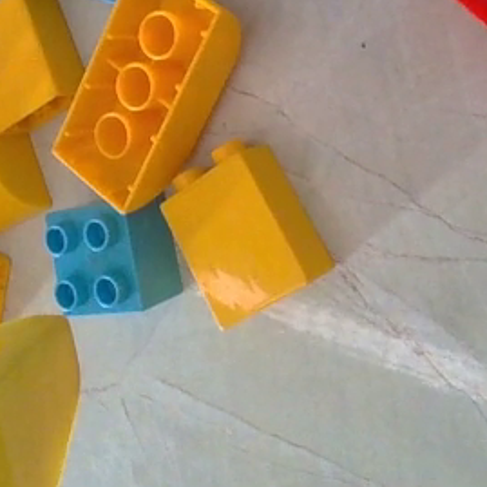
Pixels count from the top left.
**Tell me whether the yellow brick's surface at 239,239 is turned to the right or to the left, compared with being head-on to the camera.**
Left

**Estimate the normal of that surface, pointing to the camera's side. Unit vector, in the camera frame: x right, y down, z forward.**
x=-0.52, y=0.21, z=-0.83

